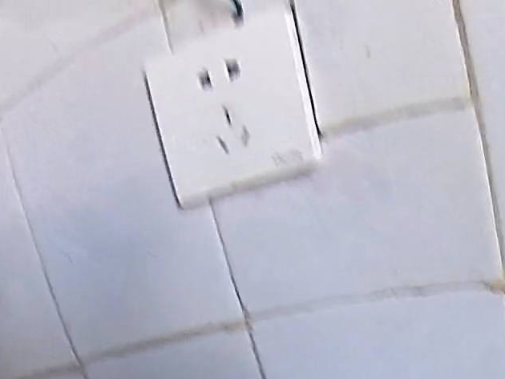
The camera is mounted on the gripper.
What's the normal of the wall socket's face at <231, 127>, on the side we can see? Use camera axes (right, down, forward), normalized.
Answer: (-0.47, 0.16, -0.87)
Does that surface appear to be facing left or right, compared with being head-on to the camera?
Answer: Left
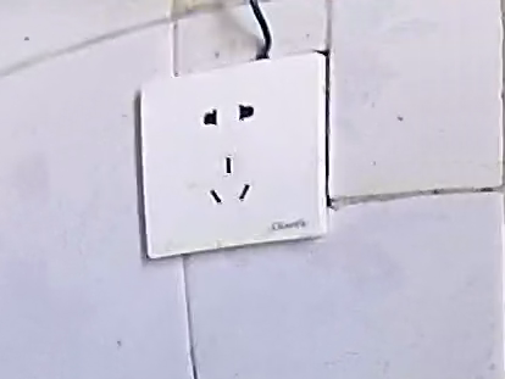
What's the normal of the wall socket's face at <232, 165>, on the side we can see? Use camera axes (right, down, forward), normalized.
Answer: (-0.38, -0.01, -0.92)
